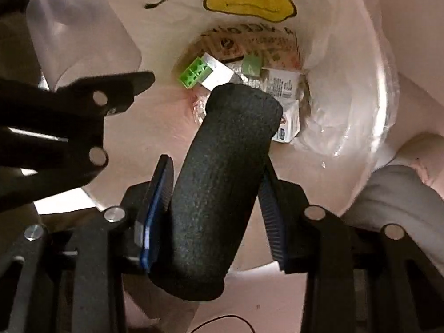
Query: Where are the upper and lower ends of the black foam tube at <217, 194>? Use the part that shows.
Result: <248, 86> and <182, 298>
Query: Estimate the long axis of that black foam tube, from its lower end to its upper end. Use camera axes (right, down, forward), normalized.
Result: x=0.28, y=-0.95, z=0.15
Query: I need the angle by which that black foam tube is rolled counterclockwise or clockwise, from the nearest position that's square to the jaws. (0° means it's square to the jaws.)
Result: 21° clockwise
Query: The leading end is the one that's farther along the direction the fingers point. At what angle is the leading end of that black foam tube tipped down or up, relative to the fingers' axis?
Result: 52° up
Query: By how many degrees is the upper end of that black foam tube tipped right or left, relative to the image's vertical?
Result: 17° right
